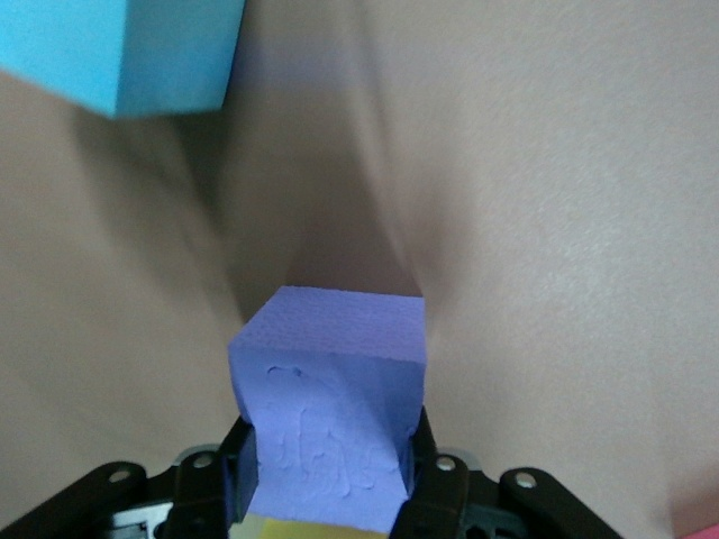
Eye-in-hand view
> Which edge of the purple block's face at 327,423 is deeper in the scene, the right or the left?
Left
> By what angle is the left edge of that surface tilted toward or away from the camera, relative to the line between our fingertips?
Away by 6°
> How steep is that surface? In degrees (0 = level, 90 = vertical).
8°
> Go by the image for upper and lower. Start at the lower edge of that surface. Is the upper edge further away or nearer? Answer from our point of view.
Nearer
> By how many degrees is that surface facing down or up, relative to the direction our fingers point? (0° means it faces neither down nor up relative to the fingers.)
Down by 11°
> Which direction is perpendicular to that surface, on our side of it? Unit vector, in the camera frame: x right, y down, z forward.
(-0.11, 0.27, -0.96)
